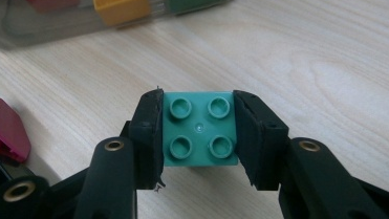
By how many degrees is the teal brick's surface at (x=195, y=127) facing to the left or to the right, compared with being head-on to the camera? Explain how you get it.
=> Normal (right, down, forward): (0.07, -0.26, -0.96)
Result: 4 degrees to the right
